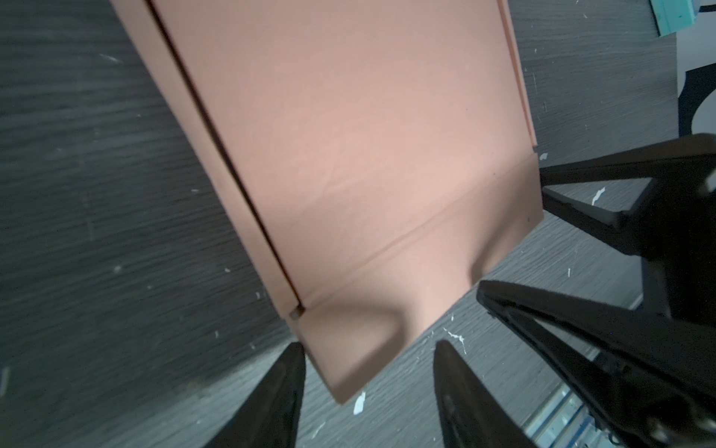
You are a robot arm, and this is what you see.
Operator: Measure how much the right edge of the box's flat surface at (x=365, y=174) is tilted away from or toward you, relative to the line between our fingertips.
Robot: 28 degrees away
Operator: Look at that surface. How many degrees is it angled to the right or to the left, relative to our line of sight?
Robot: 28 degrees right
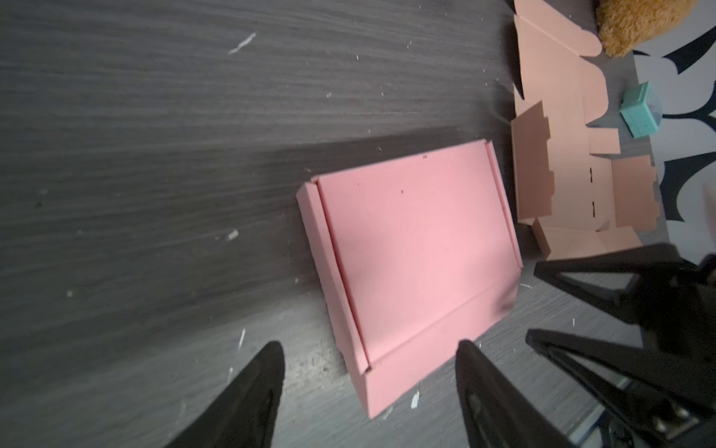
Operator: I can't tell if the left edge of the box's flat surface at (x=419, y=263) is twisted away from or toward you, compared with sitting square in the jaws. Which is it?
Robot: Toward
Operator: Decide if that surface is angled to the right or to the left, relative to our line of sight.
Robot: Right
